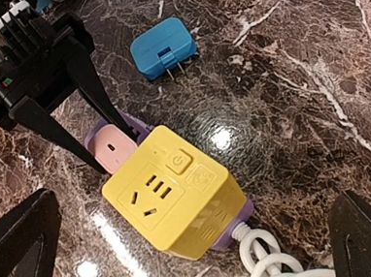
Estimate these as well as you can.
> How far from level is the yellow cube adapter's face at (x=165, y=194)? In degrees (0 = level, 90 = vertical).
3°
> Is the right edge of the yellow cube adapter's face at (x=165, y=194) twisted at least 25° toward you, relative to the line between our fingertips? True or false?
False
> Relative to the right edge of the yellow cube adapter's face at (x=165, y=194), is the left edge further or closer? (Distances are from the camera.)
Further
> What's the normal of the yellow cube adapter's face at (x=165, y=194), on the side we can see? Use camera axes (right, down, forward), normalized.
x=-0.32, y=-0.40, z=-0.86
